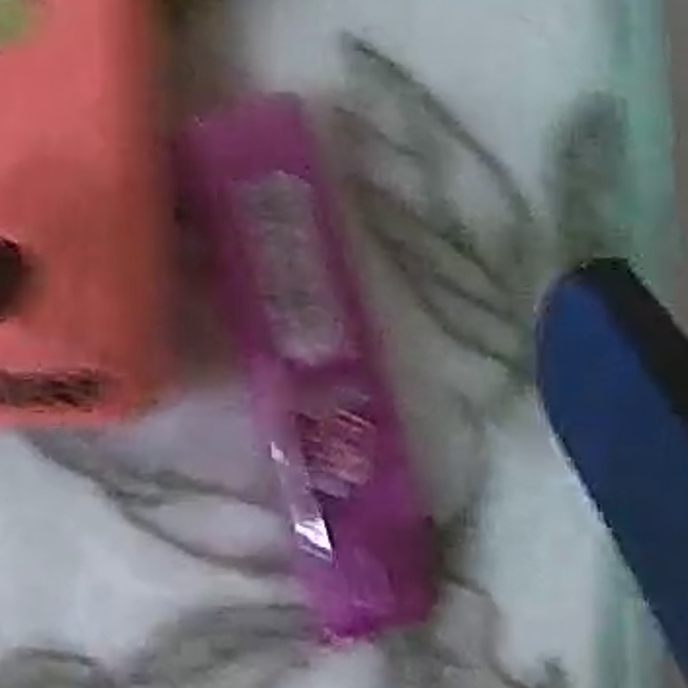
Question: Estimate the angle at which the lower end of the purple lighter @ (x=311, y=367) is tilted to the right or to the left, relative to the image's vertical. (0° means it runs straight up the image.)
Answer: 17° to the right

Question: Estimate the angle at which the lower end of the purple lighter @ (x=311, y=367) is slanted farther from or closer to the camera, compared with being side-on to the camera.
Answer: 0°

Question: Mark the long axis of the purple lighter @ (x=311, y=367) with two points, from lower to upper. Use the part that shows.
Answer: (x=391, y=629) and (x=228, y=104)

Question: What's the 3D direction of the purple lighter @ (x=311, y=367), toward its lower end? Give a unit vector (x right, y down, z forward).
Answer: [0.31, 0.95, -0.01]

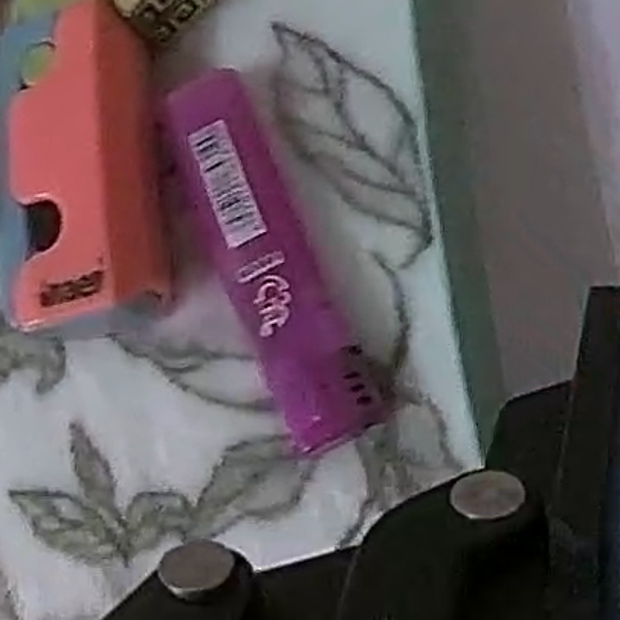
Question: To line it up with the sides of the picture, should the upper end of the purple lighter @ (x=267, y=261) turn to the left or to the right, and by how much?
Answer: turn it 23° to the right

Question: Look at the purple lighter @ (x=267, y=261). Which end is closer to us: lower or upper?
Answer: the lower end

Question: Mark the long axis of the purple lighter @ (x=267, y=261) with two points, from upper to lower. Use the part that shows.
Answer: (x=197, y=77) and (x=348, y=440)

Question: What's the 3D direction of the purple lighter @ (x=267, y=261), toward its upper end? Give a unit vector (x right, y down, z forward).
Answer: [-0.39, -0.88, 0.27]

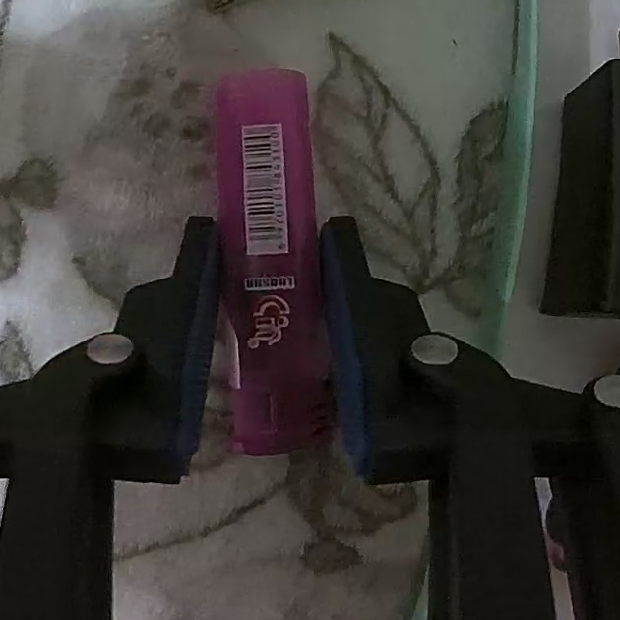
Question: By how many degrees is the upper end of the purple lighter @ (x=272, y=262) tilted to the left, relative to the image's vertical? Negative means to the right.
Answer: 4

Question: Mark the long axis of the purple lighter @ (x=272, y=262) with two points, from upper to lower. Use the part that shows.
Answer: (x=259, y=69) and (x=286, y=452)

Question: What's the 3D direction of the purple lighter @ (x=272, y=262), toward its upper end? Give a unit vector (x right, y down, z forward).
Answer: [-0.08, -0.99, -0.08]

